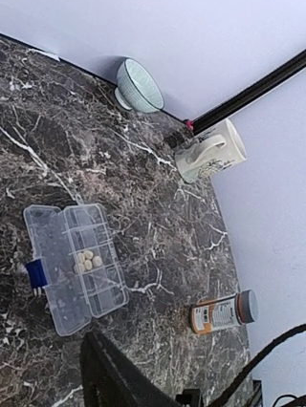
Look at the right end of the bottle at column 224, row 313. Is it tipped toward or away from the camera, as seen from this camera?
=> Toward the camera.
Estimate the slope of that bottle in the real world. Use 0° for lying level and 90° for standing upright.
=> 87°.
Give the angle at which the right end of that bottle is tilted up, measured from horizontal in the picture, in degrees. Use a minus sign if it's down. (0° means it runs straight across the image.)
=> 16
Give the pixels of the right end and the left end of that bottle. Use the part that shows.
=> column 257, row 303 and column 190, row 322
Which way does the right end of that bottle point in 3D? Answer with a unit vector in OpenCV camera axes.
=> [0.80, -0.40, -0.45]
